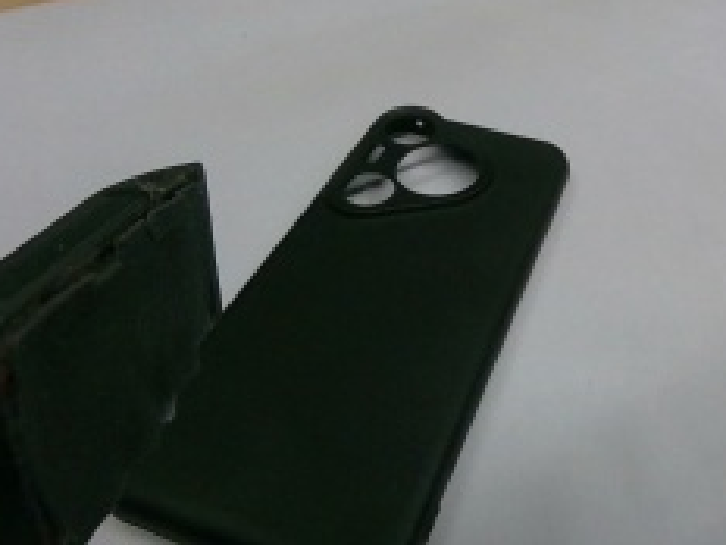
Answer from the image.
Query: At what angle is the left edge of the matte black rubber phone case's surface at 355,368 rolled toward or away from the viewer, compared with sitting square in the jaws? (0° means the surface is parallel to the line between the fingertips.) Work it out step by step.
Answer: Normal (right, down, forward): [-0.09, -0.66, -0.74]
Line between the fingertips: [0.98, 0.01, -0.17]
Result: Toward by 2°.
